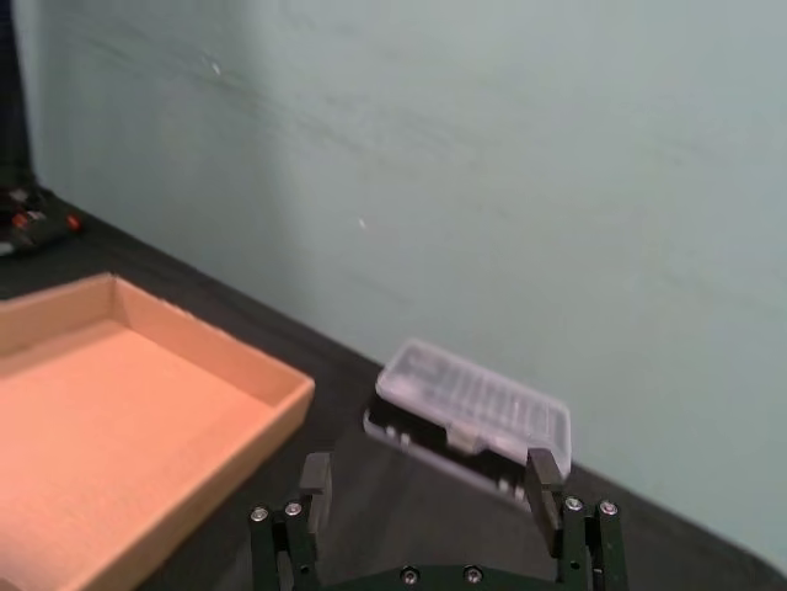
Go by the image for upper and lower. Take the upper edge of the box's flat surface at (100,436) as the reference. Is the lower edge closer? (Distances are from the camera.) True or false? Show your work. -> Normal (right, down, forward): (0.32, -0.86, -0.39)
Result: True.
